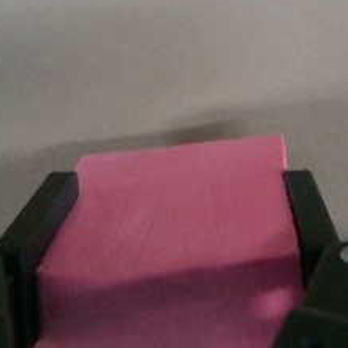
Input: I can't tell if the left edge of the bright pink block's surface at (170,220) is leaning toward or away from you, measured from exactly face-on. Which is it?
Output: Away
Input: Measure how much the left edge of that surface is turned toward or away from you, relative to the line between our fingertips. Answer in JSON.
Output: {"direction": "away", "degrees": 5}
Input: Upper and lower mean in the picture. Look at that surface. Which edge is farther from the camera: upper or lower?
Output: Upper
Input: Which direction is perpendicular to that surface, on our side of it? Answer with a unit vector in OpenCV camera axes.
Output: (-0.12, -0.85, -0.51)
